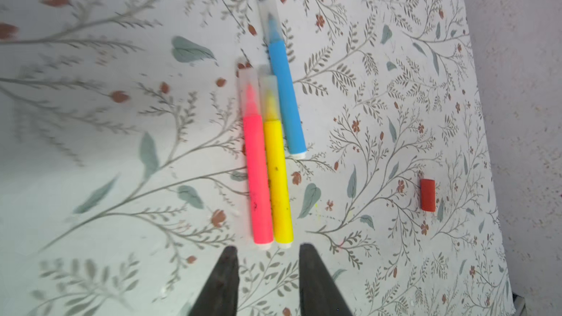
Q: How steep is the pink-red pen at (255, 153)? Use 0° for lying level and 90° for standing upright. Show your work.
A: Ends: upper (247, 68); lower (264, 246)
Axis, lower to upper (right, down, forward): [-0.11, -0.99, -0.06]
Up: [0.55, 0.04, -0.83]
Result: 3°
